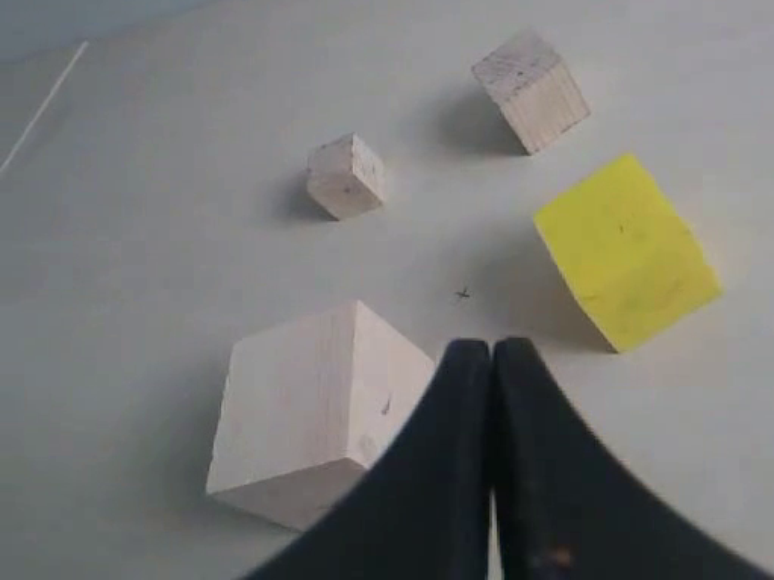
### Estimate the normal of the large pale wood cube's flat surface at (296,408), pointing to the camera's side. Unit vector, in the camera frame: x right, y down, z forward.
(-0.56, -0.47, -0.68)

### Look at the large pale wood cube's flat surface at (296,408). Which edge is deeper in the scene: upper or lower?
upper

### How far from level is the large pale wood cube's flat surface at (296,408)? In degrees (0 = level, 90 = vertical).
2 degrees

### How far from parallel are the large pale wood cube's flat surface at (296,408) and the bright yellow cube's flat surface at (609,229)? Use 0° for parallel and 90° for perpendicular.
3 degrees

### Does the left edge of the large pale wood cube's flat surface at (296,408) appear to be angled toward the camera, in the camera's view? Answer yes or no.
no

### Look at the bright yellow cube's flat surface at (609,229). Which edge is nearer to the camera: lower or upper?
lower

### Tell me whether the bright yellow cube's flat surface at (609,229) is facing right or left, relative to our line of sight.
left

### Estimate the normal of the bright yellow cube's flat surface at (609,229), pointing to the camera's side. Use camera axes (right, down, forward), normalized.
(-0.53, -0.45, -0.72)

